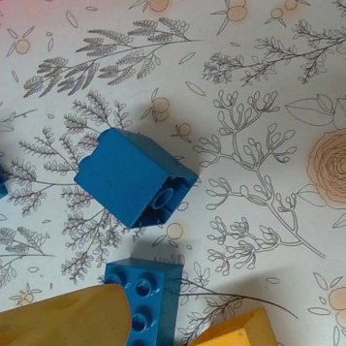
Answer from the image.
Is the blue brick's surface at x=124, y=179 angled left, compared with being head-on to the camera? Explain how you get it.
Normal (right, down, forward): x=-0.48, y=-0.04, z=-0.88
Result: yes
